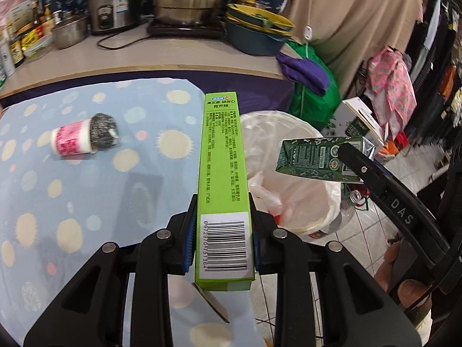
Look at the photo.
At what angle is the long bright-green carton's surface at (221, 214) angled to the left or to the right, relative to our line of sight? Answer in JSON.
{"direction": "left", "degrees": 7}
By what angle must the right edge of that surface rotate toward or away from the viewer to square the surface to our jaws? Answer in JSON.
{"turn": "away", "degrees": 8}
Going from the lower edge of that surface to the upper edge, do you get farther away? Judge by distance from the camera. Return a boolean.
true
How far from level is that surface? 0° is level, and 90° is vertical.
19°
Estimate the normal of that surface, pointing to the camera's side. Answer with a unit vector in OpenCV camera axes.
x=-0.08, y=-0.57, z=-0.82
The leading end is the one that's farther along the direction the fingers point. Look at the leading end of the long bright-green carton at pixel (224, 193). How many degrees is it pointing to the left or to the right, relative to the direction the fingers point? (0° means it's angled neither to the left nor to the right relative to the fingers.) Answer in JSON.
{"direction": "none", "degrees": 0}
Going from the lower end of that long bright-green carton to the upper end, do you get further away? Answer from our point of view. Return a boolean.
true
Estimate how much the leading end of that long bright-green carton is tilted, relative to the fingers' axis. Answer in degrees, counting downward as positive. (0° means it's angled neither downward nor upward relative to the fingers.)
-33
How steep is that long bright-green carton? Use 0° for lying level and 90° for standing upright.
4°
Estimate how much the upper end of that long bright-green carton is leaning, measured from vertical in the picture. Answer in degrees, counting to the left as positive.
1
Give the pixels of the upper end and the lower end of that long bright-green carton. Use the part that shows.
(222, 92) and (225, 293)
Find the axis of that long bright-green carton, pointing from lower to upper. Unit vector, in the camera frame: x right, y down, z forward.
x=-0.04, y=-0.82, z=0.57
